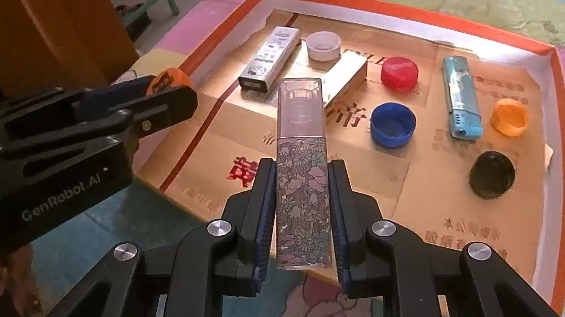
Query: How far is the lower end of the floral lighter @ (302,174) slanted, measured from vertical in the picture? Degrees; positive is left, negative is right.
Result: -1
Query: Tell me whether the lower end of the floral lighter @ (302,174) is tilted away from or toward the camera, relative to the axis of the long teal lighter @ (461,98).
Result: Away from the camera.
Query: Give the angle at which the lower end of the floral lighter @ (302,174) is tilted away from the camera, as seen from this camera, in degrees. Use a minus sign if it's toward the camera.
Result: -21
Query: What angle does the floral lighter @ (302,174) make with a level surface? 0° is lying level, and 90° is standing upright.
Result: 7 degrees.
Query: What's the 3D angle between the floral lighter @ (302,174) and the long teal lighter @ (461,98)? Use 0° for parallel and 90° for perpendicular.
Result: 19 degrees.
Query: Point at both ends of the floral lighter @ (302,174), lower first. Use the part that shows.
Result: (305,269) and (300,78)
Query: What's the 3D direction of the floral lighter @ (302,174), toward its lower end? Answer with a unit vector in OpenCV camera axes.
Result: (-0.01, 0.93, -0.37)
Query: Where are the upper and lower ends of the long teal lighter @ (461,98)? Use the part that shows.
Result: (453,55) and (467,141)
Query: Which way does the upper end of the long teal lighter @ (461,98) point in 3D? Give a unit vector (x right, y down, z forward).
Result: (0.28, -0.82, 0.51)
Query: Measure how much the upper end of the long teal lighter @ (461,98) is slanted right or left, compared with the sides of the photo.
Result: 9 degrees left.
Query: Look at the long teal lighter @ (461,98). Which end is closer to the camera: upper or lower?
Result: The lower end.
